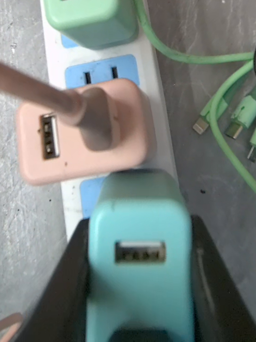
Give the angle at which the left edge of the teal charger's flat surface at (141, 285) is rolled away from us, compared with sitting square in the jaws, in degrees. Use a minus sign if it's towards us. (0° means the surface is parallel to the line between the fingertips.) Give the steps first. Normal (right, down, forward): x=-0.03, y=0.20, z=-0.98
Line between the fingertips: x=1.00, y=0.00, z=-0.03
Result: 0
